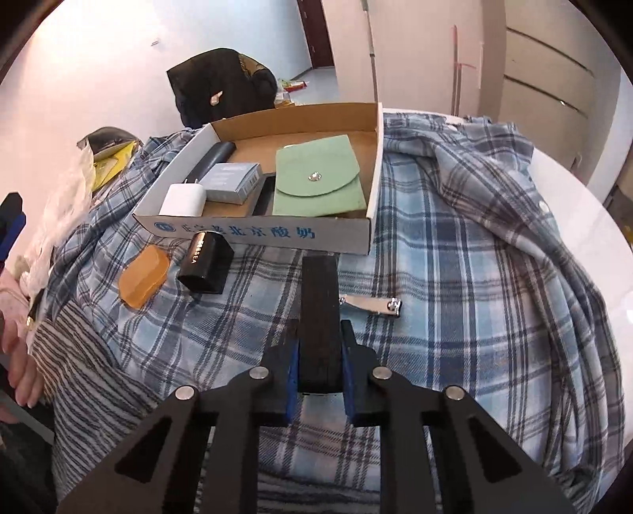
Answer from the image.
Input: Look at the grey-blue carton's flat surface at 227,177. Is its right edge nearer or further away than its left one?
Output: Nearer.
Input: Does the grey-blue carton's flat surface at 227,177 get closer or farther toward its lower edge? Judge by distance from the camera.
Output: Closer.
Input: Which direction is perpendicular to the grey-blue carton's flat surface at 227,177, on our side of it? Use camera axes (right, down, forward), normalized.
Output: x=-0.18, y=-0.52, z=-0.83
